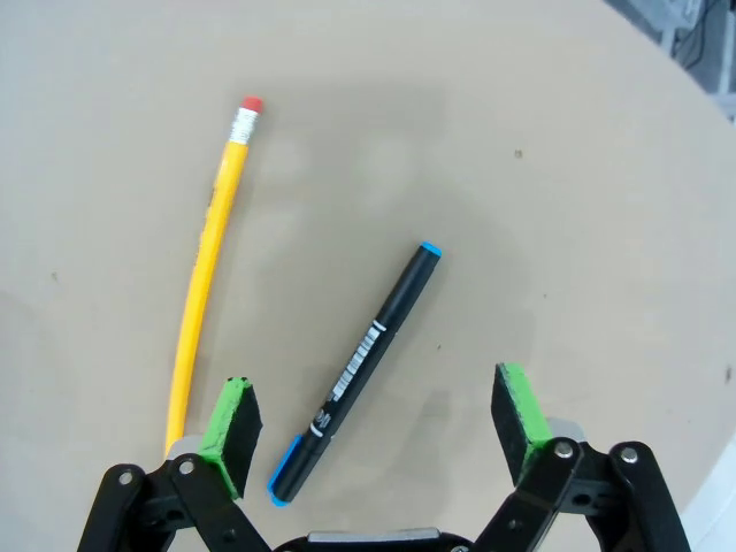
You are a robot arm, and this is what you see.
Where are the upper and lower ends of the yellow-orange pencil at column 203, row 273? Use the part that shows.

column 255, row 97 and column 171, row 454

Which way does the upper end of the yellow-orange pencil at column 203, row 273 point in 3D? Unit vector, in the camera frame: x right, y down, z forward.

(0.32, -0.93, -0.18)

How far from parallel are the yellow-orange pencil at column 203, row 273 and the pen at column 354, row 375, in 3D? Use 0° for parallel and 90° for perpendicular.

12 degrees

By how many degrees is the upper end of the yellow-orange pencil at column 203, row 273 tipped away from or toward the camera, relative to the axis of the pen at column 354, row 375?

1 degree away from the camera

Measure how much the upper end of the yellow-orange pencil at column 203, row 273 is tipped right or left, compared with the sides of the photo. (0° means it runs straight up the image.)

13 degrees right

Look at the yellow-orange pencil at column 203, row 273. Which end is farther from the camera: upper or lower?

the lower end

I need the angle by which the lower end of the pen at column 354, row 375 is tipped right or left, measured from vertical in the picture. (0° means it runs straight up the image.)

32 degrees left

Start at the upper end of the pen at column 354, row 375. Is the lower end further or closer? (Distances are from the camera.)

further

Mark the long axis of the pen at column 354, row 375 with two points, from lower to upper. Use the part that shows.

column 272, row 502 and column 434, row 245

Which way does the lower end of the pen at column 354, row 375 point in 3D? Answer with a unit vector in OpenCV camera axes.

(-0.51, 0.85, 0.12)

